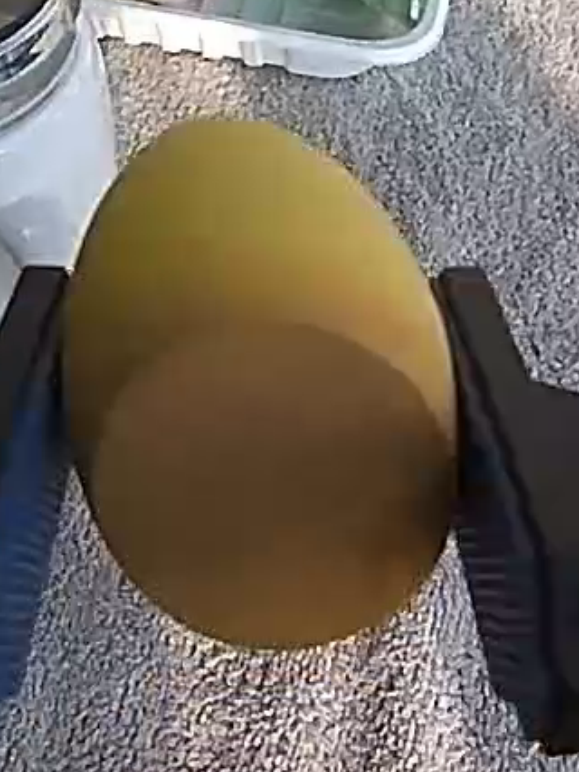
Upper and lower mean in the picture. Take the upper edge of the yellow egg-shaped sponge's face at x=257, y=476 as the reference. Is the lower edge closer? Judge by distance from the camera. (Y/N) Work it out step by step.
Normal (right, down, forward): (0.00, 0.45, -0.89)
Result: N
